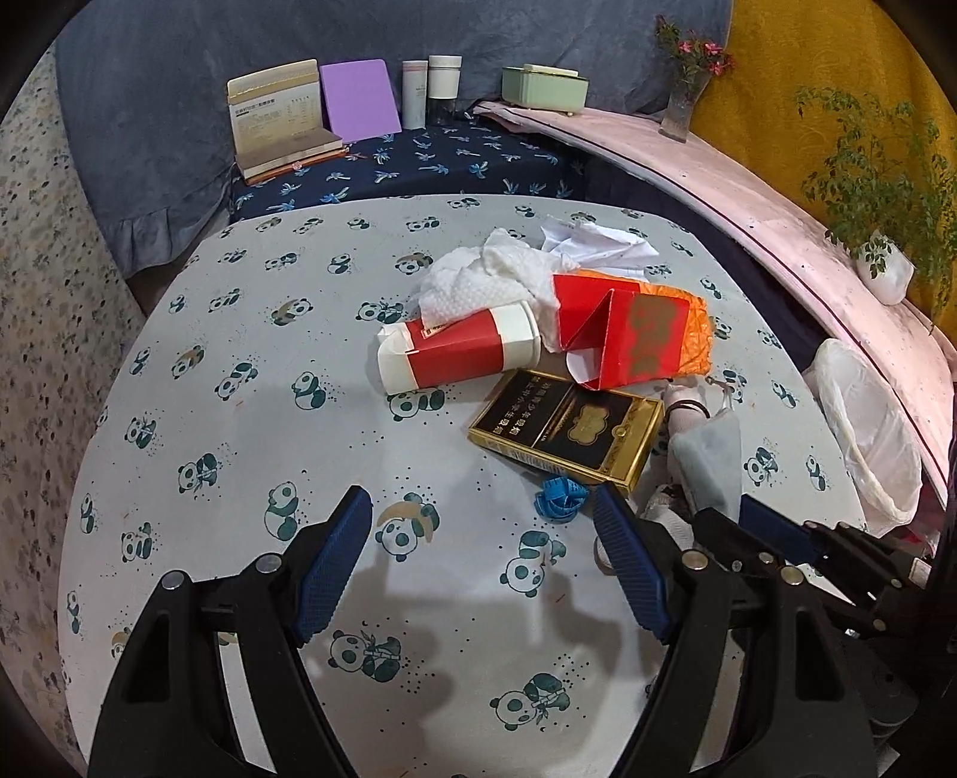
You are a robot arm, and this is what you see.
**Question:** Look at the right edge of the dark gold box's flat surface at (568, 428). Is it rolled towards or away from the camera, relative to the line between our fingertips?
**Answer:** towards the camera

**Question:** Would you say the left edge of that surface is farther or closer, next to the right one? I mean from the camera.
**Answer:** farther

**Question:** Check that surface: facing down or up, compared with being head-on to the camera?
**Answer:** up

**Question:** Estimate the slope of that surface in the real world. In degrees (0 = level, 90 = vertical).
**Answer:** 23 degrees

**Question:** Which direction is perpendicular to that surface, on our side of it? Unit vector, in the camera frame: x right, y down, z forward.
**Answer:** x=-0.30, y=-0.69, z=-0.66

